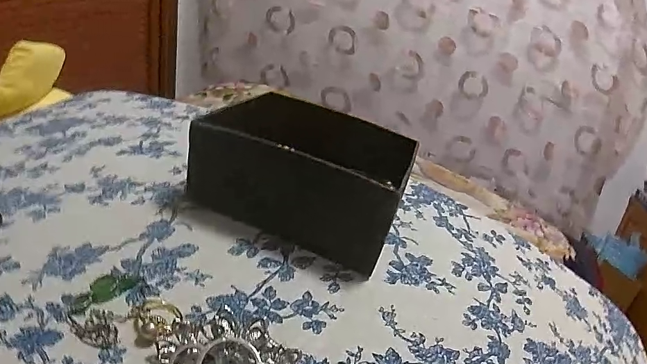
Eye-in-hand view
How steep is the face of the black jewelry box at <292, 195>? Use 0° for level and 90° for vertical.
89°
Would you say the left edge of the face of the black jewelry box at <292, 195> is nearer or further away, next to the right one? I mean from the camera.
further away
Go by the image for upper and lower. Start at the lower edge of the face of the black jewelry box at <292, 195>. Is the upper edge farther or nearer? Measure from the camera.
nearer
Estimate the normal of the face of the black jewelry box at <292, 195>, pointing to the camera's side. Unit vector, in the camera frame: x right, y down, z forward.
[-0.31, 0.33, -0.89]
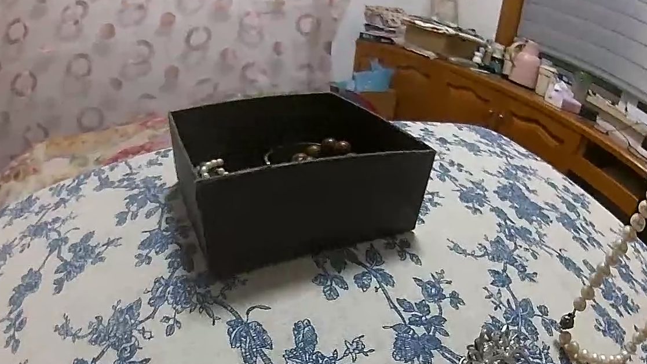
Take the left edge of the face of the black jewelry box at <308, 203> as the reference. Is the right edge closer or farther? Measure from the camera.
farther
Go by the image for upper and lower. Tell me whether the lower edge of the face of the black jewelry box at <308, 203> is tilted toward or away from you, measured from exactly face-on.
away from me
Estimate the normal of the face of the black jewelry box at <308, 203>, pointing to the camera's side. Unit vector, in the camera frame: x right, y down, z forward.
[0.44, 0.46, -0.77]
